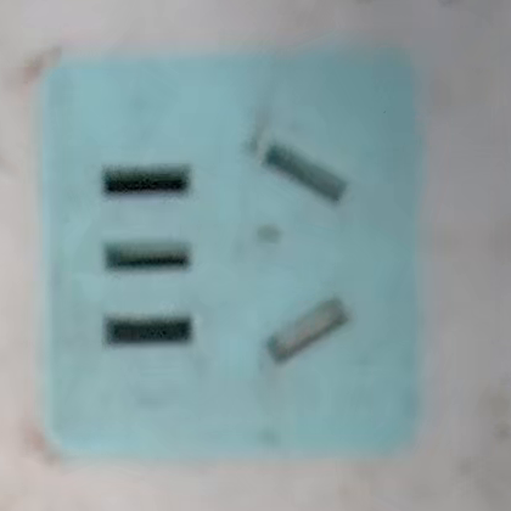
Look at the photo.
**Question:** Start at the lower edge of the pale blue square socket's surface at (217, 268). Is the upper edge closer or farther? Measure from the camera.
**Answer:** Farther

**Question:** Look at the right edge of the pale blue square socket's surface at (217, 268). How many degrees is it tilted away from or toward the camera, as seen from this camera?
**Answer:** 4 degrees away from the camera

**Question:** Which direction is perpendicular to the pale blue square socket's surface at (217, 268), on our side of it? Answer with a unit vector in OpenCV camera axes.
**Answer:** x=0.11, y=-0.38, z=-0.92

